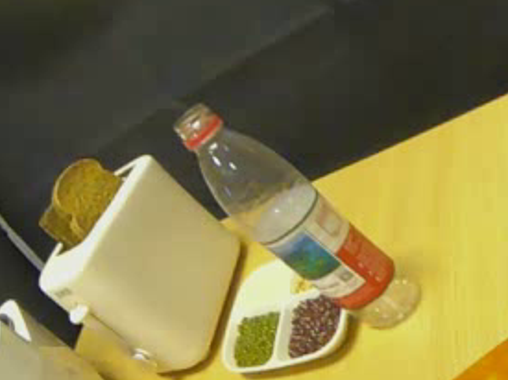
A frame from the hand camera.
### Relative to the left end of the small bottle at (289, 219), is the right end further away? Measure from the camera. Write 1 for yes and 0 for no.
1

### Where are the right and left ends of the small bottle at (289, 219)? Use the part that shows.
(406, 313) and (185, 112)

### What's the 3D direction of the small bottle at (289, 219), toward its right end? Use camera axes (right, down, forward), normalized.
[0.69, 0.70, 0.18]

